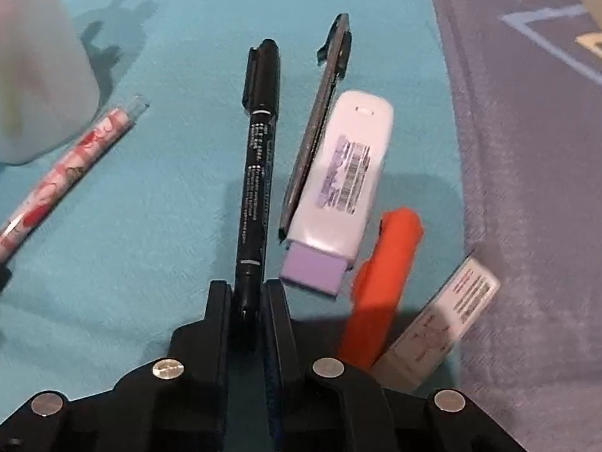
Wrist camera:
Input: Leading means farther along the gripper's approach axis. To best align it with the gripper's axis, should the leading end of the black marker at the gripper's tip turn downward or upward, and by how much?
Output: Turn it 49° down
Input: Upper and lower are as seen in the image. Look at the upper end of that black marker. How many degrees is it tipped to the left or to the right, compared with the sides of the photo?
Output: 4° right
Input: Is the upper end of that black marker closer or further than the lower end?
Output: Further
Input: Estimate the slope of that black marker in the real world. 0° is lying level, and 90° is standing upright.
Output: 3°
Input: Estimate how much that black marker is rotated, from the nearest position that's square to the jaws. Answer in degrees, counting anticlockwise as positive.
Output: -6
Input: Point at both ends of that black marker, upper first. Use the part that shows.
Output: [266, 39] and [243, 347]
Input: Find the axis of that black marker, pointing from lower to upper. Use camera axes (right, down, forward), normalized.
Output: (0.02, -0.93, 0.36)
